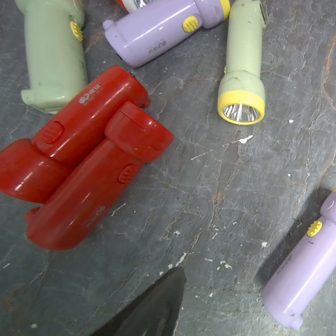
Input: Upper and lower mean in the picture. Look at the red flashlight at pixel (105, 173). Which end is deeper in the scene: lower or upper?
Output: Lower
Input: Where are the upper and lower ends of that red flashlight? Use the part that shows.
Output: (152, 118) and (41, 247)
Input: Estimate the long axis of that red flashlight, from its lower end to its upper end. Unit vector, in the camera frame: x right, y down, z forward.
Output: (0.59, -0.78, -0.19)
